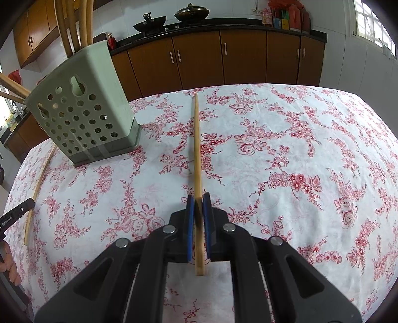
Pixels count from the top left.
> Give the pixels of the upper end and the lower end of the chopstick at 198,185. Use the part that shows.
196,94 and 200,275
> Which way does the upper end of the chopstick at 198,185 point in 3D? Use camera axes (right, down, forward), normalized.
x=-0.02, y=-0.74, z=0.67
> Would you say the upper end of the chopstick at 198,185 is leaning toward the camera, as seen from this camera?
No
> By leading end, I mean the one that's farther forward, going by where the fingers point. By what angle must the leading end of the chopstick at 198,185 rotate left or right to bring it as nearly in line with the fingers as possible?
Turn it 2 degrees right
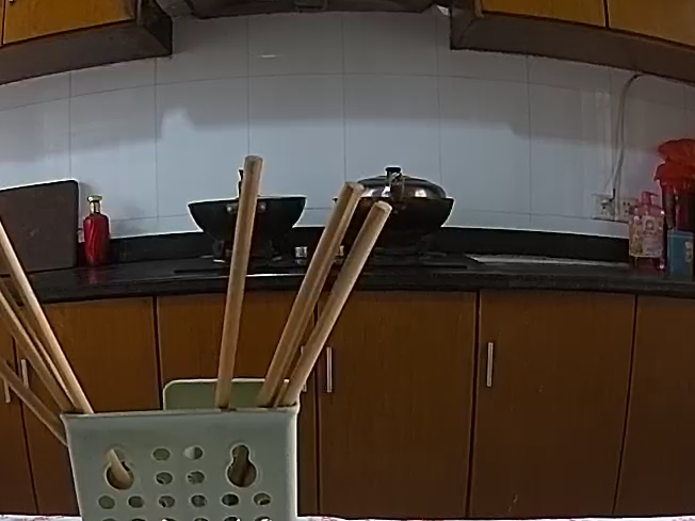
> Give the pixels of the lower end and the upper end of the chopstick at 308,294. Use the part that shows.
263,407 and 354,183
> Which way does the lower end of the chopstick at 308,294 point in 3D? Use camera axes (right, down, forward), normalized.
x=-0.37, y=0.86, z=0.35
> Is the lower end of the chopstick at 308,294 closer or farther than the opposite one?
Farther
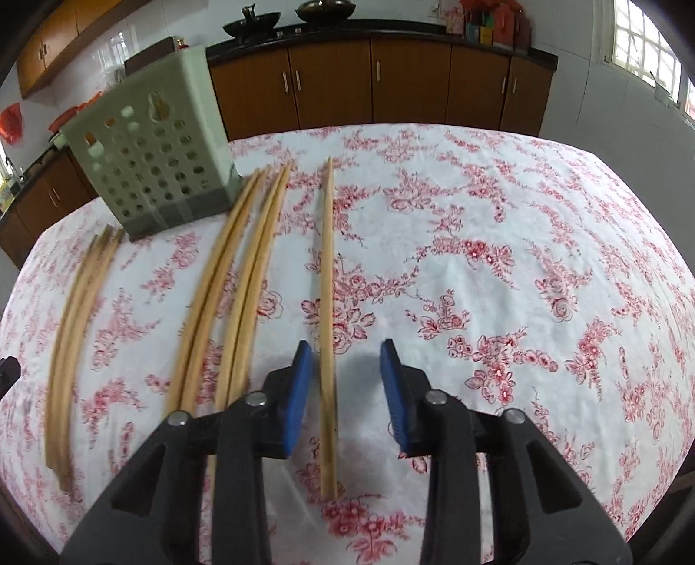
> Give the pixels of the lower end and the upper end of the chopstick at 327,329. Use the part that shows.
330,499 and 329,157
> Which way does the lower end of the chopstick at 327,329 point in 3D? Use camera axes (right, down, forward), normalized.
x=0.04, y=0.82, z=-0.58
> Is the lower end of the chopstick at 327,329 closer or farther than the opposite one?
Closer
